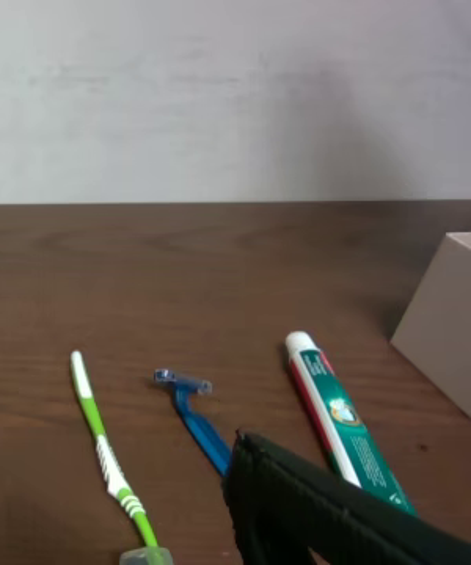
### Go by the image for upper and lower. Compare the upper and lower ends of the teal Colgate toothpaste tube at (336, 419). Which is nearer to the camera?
Lower

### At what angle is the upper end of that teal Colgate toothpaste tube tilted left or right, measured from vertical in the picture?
Left by 30°

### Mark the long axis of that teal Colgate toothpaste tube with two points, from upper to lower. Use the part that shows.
(288, 334) and (393, 518)

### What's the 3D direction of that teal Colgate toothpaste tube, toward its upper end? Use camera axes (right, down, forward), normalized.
(-0.27, -0.59, 0.76)

